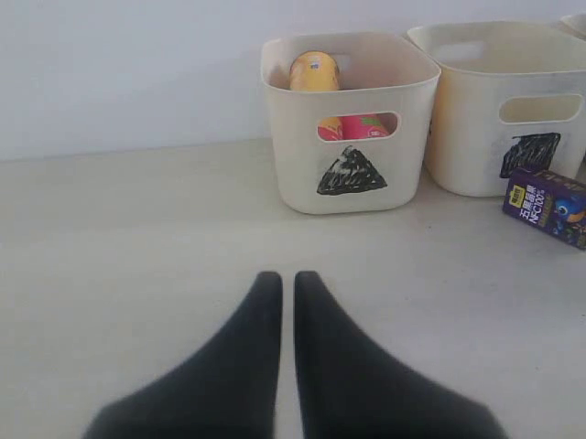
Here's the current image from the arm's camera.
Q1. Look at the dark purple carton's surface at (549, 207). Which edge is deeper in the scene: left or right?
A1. the left edge

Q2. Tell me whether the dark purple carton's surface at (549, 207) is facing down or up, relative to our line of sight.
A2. down

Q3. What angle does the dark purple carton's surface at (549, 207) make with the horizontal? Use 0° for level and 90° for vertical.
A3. 89 deg

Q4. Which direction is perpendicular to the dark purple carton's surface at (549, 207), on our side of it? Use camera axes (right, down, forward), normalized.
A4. x=-0.86, y=0.33, z=-0.39

